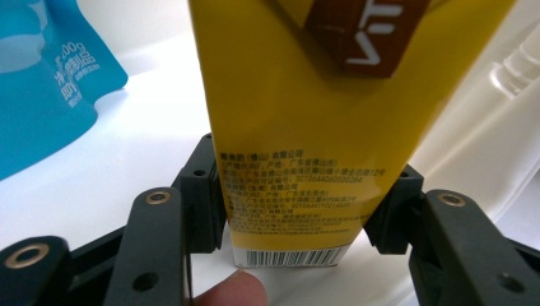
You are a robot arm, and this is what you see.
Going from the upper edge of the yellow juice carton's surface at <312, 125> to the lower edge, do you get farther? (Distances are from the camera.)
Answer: yes
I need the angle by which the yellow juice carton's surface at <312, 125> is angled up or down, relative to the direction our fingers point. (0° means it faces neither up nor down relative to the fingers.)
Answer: 29 deg down
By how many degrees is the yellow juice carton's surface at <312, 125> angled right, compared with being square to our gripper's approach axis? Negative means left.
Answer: -1
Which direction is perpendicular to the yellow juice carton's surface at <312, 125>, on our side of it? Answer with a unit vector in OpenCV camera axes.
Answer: (-0.01, 0.73, -0.69)
